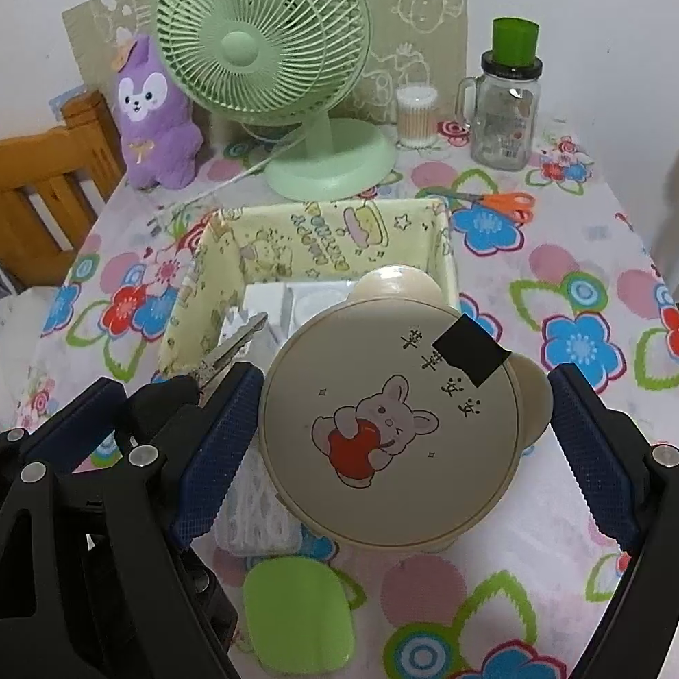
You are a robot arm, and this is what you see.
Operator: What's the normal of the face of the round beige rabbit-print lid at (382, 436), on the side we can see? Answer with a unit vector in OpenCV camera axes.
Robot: [-0.19, -0.18, -0.96]
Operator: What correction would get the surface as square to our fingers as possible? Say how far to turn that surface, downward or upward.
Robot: Turn it down by 36°.
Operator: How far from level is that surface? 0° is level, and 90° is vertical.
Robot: 21°.
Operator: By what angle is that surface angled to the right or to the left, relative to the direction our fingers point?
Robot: Left by 3°.
